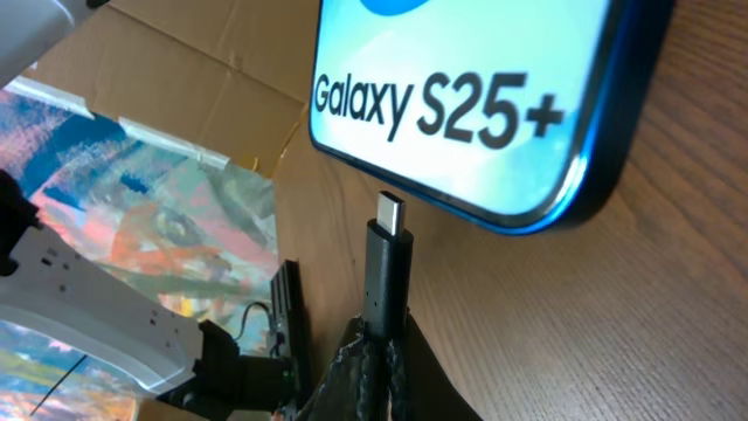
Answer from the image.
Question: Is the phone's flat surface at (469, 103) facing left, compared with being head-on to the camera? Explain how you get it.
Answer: Normal (right, down, forward): (-0.80, -0.01, -0.60)
Result: Yes

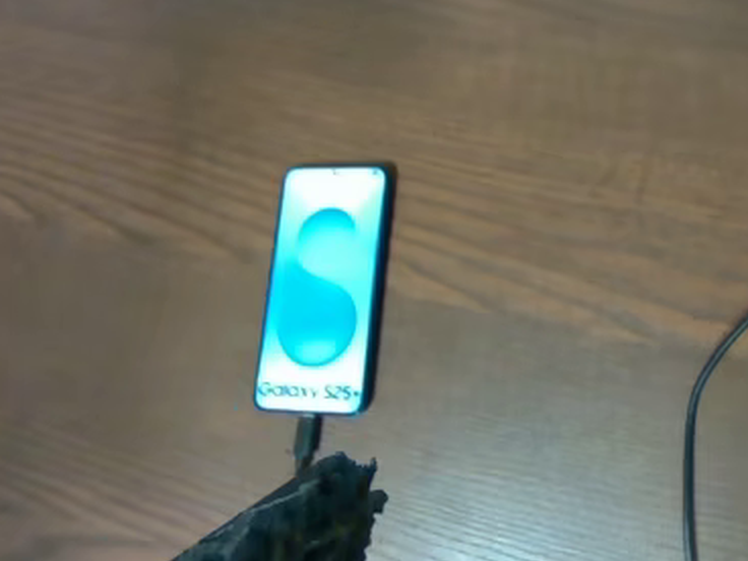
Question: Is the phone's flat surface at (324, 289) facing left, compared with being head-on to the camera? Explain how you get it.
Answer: Normal (right, down, forward): (-0.48, -0.16, -0.86)
Result: Yes

